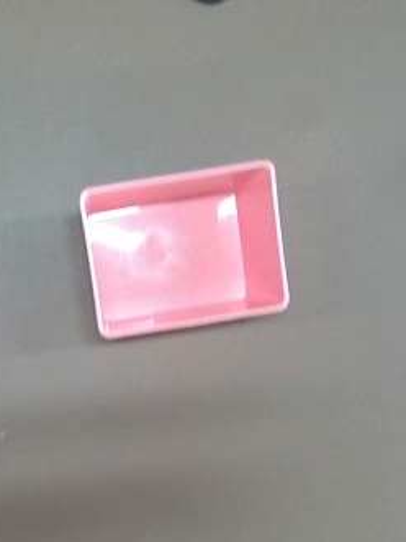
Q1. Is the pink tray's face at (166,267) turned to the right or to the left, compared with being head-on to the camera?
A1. Right

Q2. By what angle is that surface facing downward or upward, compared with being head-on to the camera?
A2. 4 degrees up

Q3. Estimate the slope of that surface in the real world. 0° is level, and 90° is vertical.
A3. 0 degrees

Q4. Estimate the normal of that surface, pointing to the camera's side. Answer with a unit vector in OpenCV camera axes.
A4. [0.25, -0.06, -0.97]

